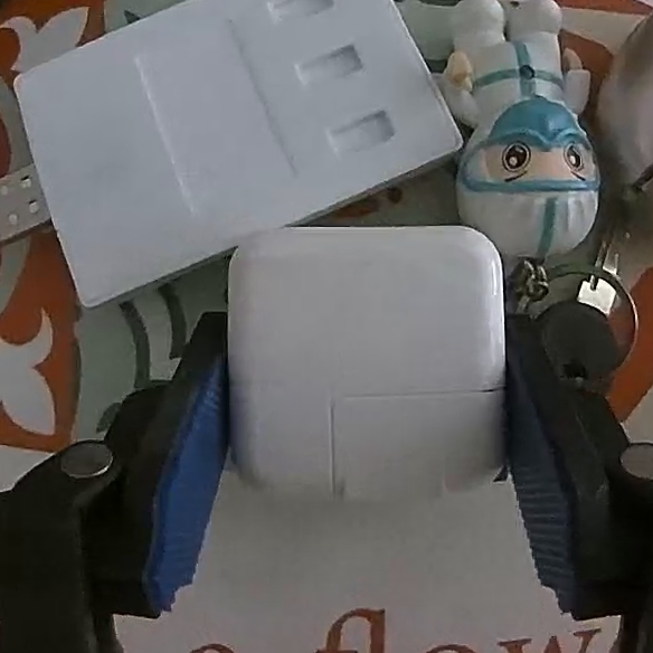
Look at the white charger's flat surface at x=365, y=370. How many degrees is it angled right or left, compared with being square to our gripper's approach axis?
Right by 2°
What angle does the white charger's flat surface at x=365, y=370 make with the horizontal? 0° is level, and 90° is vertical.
1°
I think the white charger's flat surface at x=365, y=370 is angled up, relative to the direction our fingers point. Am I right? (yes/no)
Yes
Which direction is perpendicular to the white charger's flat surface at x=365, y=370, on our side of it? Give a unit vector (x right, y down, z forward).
[-0.01, -0.02, -1.00]
